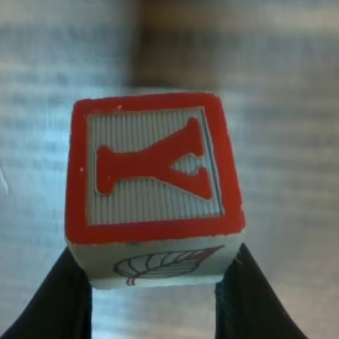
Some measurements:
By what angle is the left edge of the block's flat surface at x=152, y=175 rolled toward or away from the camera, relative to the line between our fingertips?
away from the camera by 1 degree

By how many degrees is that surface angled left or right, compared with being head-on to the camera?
0 degrees

